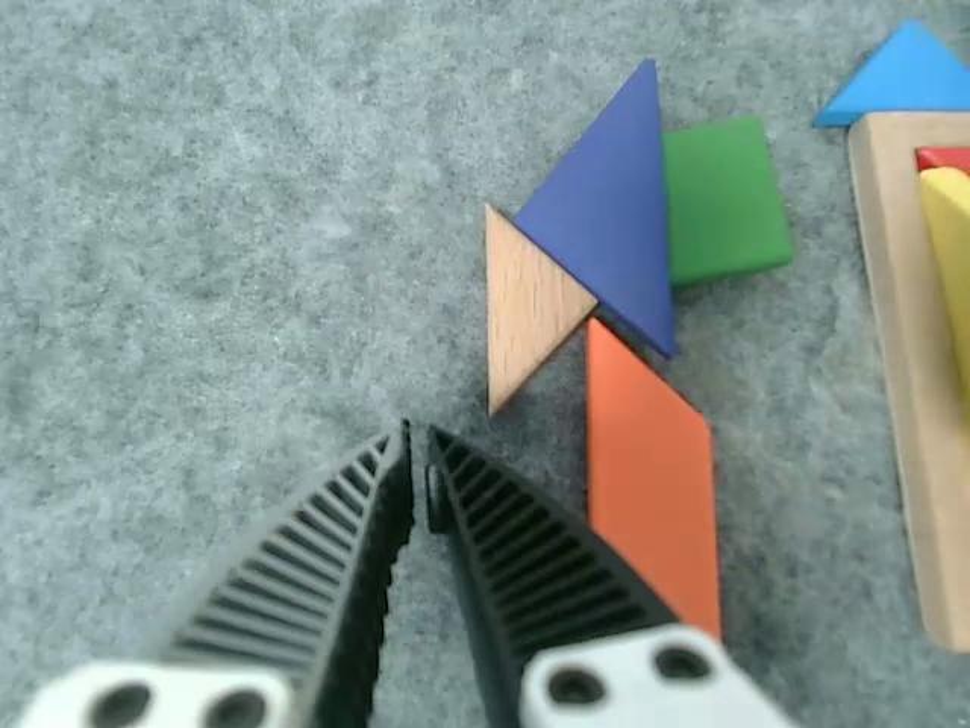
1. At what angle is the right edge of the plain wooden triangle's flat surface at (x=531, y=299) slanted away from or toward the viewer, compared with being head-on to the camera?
7° away from the viewer
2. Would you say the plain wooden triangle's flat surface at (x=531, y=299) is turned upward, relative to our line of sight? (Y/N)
Y
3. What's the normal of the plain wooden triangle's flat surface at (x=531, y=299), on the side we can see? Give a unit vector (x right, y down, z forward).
[0.05, -0.13, -0.99]
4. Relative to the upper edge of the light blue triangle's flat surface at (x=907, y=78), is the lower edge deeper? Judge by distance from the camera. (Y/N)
N
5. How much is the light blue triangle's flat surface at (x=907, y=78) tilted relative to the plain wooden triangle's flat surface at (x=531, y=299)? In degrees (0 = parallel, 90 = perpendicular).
2°
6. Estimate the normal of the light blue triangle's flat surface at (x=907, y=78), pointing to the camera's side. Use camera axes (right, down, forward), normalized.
[0.06, -0.10, -0.99]
